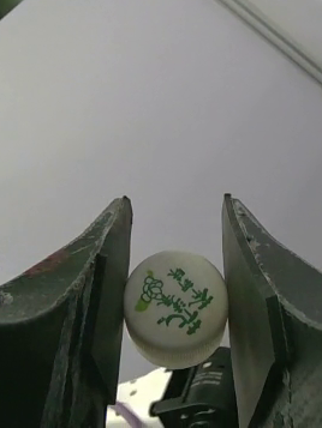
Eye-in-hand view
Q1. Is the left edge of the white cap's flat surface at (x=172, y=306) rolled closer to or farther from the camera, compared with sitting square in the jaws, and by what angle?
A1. 0°

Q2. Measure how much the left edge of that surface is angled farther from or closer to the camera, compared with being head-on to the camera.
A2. 1° farther from the camera

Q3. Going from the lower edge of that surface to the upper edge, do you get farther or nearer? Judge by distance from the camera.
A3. farther

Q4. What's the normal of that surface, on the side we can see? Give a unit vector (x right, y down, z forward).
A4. [-0.04, -0.53, -0.85]

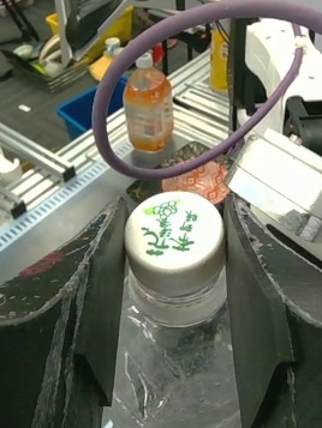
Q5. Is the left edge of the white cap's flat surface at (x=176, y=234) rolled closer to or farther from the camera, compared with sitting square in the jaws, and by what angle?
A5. 5° farther from the camera

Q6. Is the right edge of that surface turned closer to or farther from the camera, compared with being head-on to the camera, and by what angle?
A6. 7° closer to the camera

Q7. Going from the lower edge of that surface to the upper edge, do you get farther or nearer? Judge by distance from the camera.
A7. farther

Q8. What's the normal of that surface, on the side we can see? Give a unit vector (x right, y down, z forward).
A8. [-0.12, -0.58, -0.80]

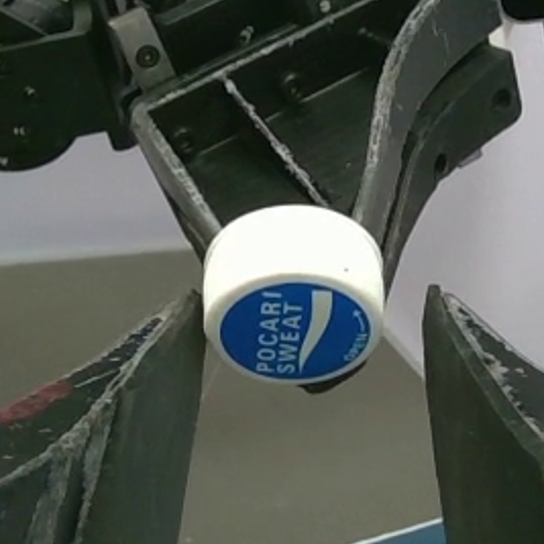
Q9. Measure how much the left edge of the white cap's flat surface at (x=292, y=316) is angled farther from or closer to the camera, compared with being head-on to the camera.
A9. 3° closer to the camera

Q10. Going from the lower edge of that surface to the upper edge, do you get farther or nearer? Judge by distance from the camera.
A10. nearer

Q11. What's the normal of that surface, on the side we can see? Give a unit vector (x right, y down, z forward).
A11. [0.01, 0.74, -0.67]

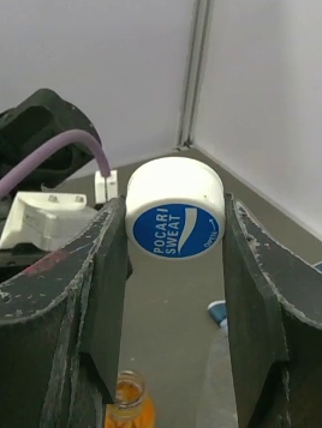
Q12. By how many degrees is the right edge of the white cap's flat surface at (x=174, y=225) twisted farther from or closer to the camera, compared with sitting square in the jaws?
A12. 3° farther from the camera

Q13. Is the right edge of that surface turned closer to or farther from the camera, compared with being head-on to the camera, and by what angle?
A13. 2° farther from the camera

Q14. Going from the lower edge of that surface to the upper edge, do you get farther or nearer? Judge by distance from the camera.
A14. nearer

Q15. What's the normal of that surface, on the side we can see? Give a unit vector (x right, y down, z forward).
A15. [0.01, 0.69, -0.73]

